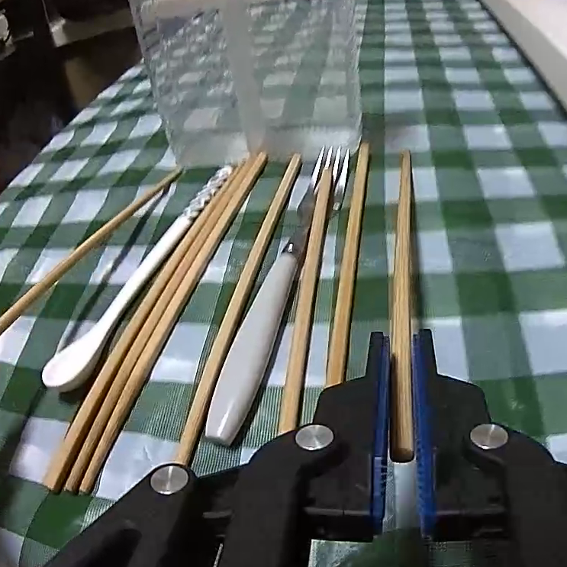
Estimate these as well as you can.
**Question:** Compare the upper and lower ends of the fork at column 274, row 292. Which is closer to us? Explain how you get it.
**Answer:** Ends: lower column 216, row 442; upper column 339, row 145
Axis, upper to lower (right, down, forward): (-0.28, 0.68, -0.67)
Result: Lower

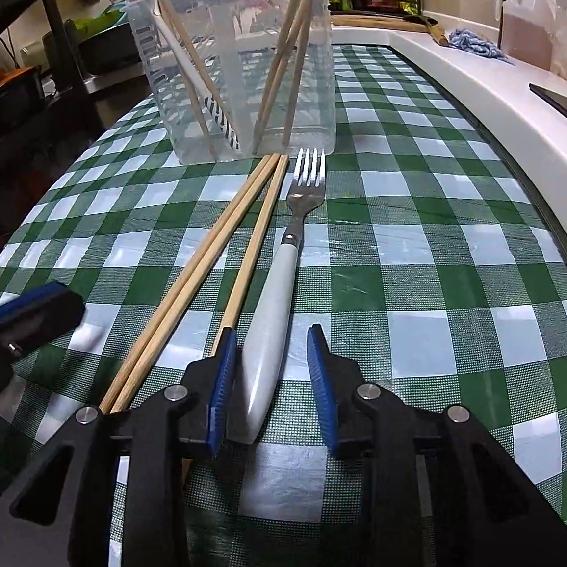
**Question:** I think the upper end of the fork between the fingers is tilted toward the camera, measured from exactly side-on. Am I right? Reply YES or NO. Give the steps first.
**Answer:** Ends: upper column 314, row 148; lower column 237, row 442
Axis, lower to upper (right, down, forward): (0.19, -0.77, 0.61)
Result: NO

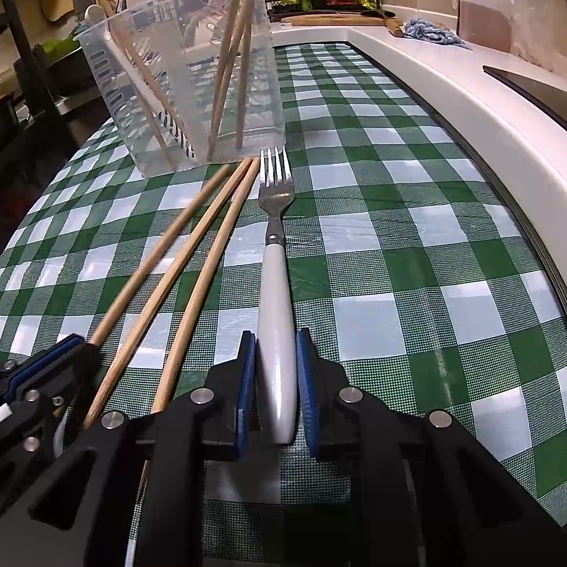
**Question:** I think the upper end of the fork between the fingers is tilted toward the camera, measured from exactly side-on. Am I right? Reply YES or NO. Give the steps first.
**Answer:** Ends: upper column 275, row 148; lower column 276, row 443
Axis, lower to upper (right, down, forward): (-0.02, -0.78, 0.62)
Result: NO

